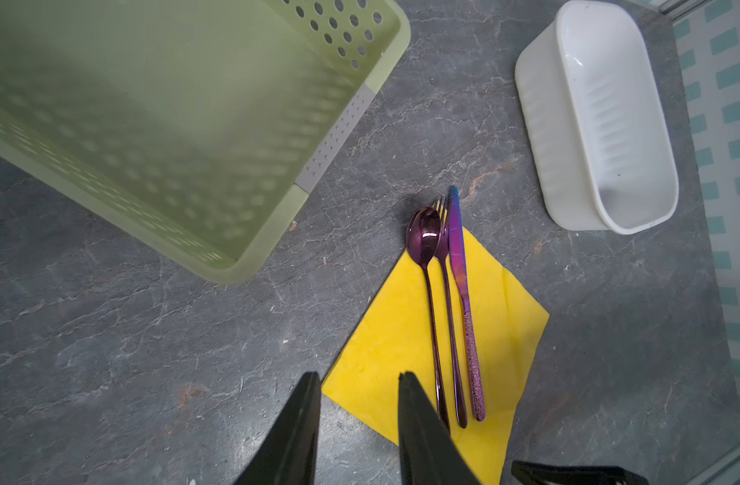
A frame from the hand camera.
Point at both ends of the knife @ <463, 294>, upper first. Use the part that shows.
<449, 187> and <480, 421>
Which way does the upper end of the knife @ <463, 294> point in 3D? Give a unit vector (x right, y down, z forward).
x=-0.12, y=-0.99, z=0.04
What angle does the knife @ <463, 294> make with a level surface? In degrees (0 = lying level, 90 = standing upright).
1 degree
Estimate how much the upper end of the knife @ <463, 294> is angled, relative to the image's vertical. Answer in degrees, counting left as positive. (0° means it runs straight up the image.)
8
